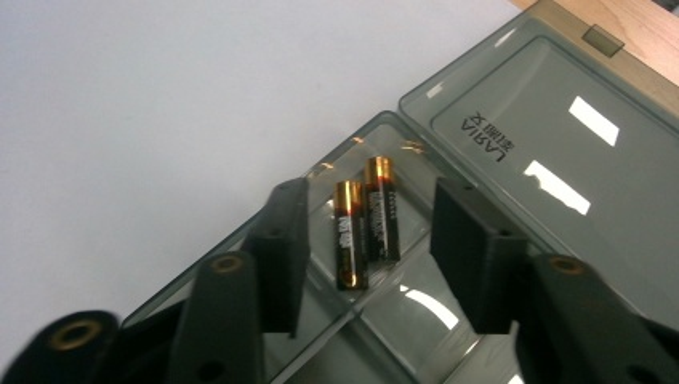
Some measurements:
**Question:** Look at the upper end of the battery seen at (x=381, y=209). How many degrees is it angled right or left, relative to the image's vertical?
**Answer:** left by 4 degrees

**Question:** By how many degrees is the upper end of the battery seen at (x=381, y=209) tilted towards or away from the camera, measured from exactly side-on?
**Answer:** away by 12 degrees

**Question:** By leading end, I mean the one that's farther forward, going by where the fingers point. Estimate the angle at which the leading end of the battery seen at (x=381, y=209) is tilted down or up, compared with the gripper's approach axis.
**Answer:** up by 57 degrees

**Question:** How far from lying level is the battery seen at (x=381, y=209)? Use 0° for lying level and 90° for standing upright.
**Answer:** 4 degrees

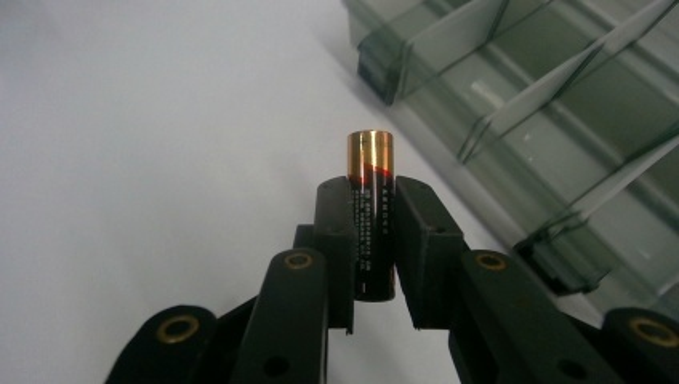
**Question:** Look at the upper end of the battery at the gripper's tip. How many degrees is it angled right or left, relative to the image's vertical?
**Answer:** left by 3 degrees

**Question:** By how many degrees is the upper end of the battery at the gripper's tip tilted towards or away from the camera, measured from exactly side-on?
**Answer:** away by 2 degrees

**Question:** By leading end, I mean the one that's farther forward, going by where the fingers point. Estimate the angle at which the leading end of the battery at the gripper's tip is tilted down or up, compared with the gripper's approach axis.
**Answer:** up by 66 degrees

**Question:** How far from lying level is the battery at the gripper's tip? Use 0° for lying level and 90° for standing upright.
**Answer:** 13 degrees

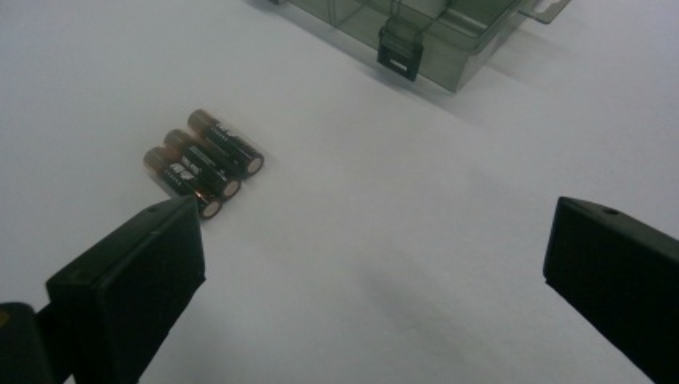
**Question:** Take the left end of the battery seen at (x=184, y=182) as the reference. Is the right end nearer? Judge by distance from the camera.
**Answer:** yes

